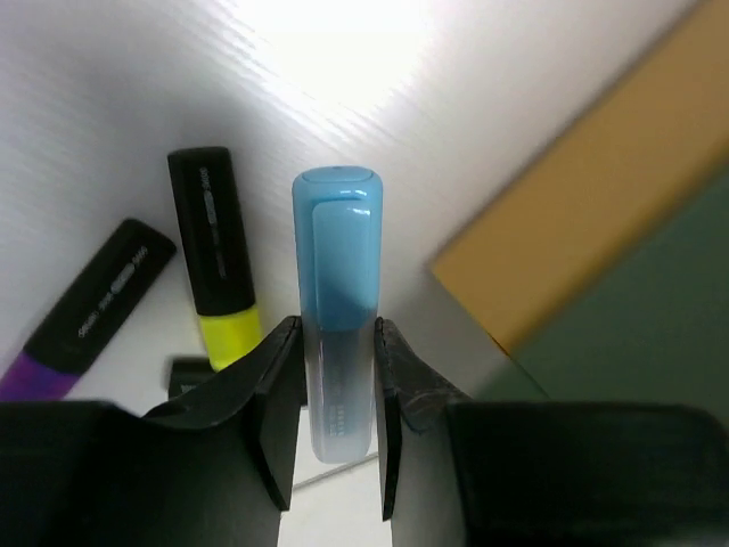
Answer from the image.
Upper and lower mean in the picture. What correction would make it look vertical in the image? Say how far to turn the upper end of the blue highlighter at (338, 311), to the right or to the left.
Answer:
turn it right by 1 degree
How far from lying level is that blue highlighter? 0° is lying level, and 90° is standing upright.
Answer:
4 degrees
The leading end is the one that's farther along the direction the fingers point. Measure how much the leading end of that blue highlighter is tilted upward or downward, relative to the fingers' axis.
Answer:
up by 74 degrees
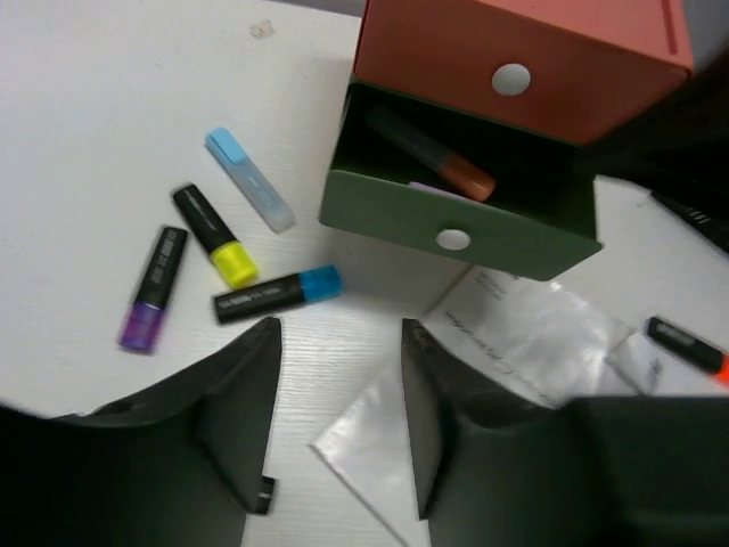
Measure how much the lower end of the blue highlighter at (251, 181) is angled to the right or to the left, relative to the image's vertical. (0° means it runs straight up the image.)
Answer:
right by 38 degrees
